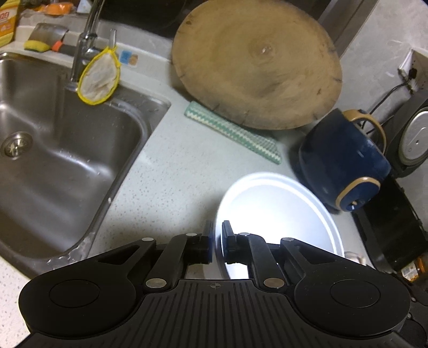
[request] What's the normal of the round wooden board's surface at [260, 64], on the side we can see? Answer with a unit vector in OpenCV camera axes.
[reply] [-0.05, 0.38, -0.92]
